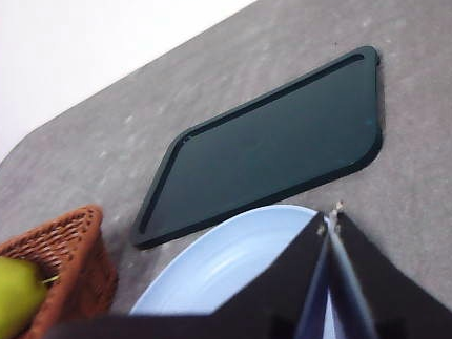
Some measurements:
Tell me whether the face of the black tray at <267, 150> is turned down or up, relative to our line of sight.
up
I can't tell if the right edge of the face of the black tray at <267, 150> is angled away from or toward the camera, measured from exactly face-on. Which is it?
toward
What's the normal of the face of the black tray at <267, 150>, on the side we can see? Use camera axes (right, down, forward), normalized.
(-0.63, -0.62, -0.46)
